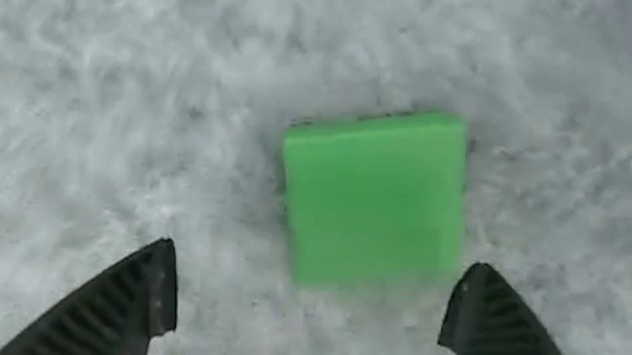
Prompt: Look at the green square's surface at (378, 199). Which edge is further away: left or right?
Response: the right edge

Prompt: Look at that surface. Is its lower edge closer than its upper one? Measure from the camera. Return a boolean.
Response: false

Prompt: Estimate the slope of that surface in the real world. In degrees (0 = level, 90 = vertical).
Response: 3 degrees

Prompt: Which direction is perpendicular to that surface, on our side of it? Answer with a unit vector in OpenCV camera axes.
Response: (0.11, 0.41, -0.91)

